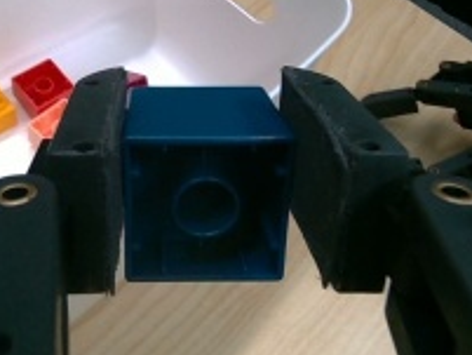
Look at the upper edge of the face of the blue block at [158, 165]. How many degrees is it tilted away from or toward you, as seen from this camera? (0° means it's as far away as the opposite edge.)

toward me by 25 degrees

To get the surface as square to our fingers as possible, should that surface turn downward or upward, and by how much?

turn it downward by 2 degrees

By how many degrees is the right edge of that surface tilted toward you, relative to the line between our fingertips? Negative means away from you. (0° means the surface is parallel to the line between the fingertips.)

-4

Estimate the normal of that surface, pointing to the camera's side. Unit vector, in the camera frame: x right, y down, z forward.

(0.22, 0.44, -0.87)

